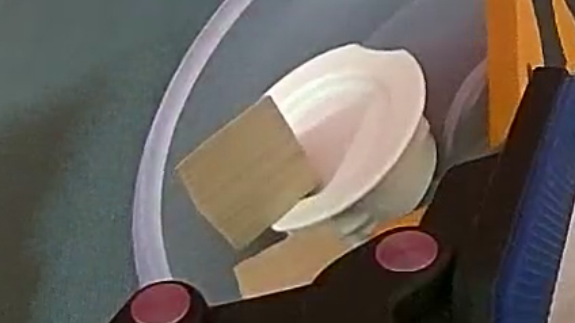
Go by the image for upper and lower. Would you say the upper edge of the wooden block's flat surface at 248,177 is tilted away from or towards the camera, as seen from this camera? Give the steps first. Normal (right, down, forward): (-0.03, 0.15, -0.99)
Result: Towards.
